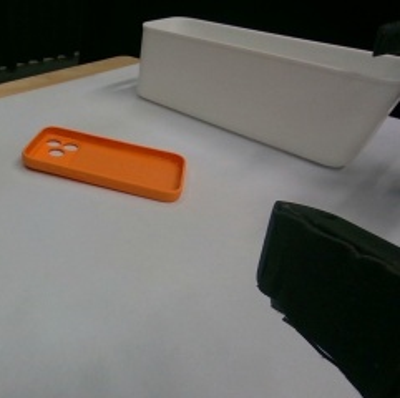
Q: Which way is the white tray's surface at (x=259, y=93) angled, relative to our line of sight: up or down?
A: down
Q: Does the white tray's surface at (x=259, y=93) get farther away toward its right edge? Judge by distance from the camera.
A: no
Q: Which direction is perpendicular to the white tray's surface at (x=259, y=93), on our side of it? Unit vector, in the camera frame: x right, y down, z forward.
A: (-0.50, 0.43, -0.75)
